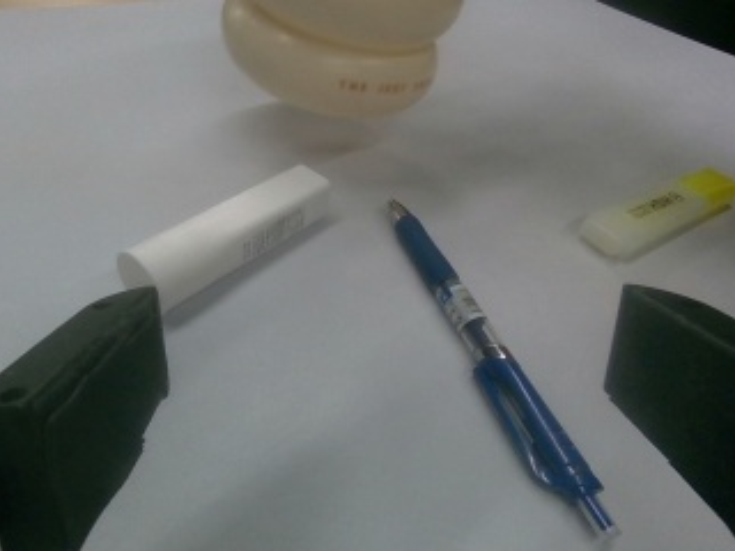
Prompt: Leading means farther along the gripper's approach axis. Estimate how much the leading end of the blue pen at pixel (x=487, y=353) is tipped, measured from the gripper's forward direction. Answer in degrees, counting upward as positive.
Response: 31

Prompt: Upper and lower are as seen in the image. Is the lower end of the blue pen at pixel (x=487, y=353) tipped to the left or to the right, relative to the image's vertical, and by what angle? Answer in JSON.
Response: {"direction": "right", "degrees": 32}

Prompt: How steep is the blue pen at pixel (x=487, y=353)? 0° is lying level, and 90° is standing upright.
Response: 1°

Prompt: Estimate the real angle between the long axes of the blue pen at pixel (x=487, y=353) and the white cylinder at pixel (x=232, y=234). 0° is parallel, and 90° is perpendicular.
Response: 58°

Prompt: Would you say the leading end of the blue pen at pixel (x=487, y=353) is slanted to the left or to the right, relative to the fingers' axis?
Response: left

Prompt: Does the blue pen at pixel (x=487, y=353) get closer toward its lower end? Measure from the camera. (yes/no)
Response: yes

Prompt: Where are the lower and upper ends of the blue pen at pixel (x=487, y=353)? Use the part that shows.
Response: (x=600, y=538) and (x=393, y=200)

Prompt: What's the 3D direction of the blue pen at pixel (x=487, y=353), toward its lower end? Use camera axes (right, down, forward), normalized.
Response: [0.35, 0.71, -0.61]

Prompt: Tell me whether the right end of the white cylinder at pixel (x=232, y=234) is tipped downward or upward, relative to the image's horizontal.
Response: up

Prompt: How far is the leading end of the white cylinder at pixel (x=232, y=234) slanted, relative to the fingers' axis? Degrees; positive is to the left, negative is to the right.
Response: -39

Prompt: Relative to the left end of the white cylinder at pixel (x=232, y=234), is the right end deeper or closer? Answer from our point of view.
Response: deeper

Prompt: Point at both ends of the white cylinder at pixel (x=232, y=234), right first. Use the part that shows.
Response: (x=330, y=183) and (x=128, y=289)

